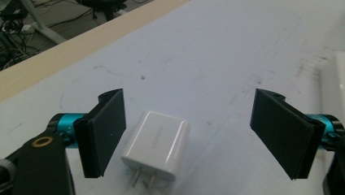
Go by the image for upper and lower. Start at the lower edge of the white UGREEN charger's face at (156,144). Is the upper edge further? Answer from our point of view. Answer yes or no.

Yes.

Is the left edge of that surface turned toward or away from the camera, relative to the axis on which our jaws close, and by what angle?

0 degrees.

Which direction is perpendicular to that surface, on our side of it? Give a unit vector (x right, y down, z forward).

[0.01, -0.58, -0.82]

